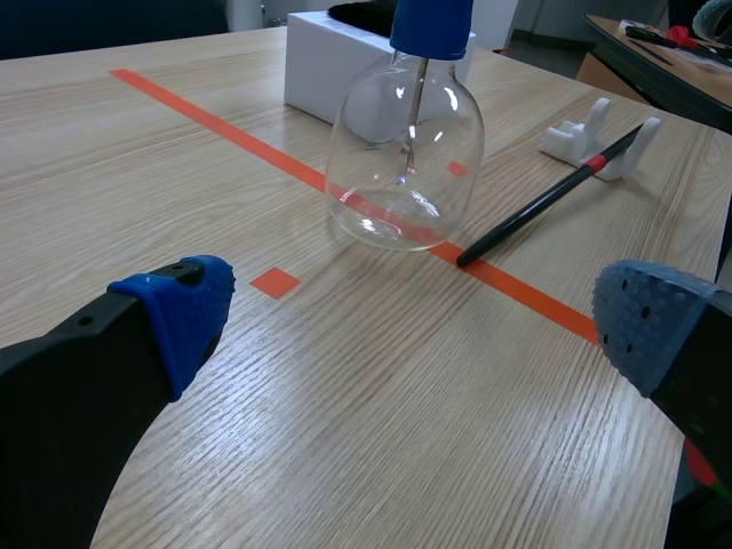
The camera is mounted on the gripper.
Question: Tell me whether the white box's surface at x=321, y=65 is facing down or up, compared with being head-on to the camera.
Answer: Down.

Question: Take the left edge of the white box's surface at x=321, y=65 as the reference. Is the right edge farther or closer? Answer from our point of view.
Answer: Closer.

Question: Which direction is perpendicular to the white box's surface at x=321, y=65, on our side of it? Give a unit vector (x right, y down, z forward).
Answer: (-0.57, 0.45, -0.68)

